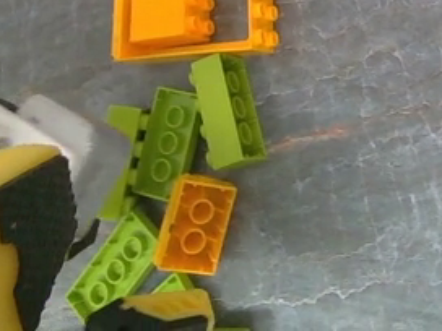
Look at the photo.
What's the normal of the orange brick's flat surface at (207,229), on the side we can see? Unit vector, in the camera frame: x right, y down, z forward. [0.06, 0.14, -0.99]
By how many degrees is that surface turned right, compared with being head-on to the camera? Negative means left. 3
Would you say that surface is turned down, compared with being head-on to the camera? yes
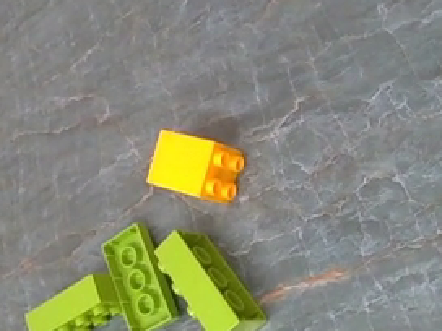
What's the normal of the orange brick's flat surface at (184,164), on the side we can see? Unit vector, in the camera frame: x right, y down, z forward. [-0.50, -0.18, -0.85]
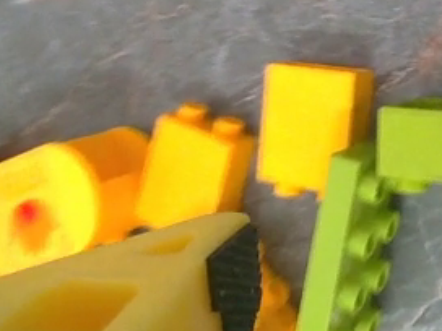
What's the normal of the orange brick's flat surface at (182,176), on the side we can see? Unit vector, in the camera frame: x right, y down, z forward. [-0.60, 0.15, -0.79]
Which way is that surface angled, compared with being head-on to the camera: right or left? left
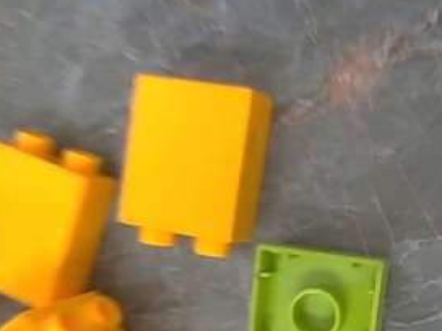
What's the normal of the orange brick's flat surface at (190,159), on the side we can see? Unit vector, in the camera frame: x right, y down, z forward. [-0.42, -0.05, -0.91]
